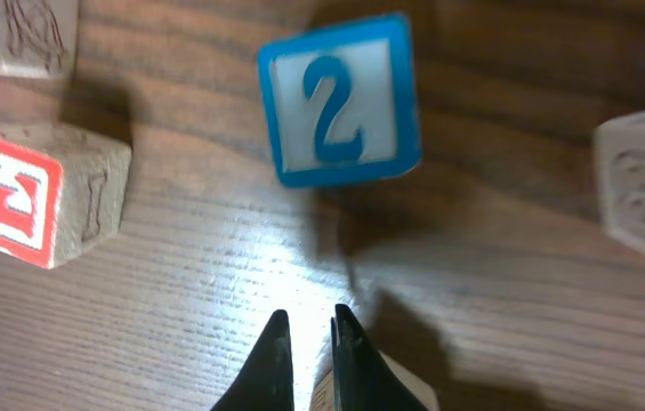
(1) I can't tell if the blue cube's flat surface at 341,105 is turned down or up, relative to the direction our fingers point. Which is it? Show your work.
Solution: Normal (right, down, forward): x=-0.10, y=0.26, z=-0.96
Fingers: x=-0.04, y=-0.42, z=0.91
Result: Up
